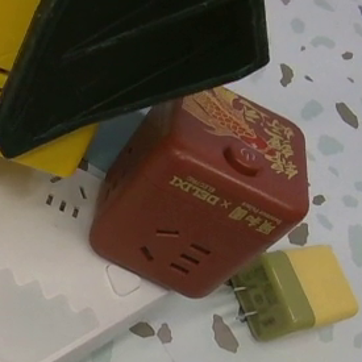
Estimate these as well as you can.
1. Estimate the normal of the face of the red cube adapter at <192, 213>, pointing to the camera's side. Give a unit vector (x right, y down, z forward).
x=-0.05, y=0.58, z=-0.82
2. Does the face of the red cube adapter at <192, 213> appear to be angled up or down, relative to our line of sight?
Down.
